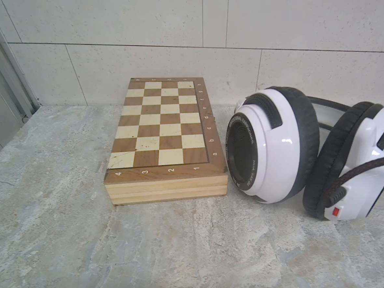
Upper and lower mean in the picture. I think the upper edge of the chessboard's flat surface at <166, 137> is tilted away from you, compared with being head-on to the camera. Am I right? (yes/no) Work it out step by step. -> Normal (right, down, forward): (-0.04, -0.83, -0.55)
Result: Yes.
